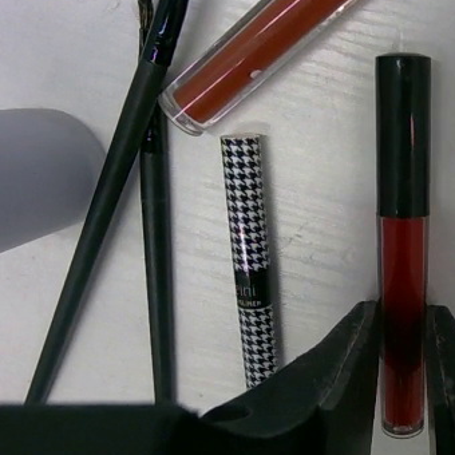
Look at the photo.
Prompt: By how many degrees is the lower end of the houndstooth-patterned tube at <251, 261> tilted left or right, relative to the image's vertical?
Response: right by 5 deg

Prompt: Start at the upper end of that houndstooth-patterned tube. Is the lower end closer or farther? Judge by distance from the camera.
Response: farther

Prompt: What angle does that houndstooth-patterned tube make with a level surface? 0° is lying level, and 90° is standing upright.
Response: 1 deg

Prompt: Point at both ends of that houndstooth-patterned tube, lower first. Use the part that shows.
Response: <263, 385> and <241, 136>

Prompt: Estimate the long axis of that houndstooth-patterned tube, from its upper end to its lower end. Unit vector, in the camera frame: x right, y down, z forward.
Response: (0.08, 0.97, 0.24)

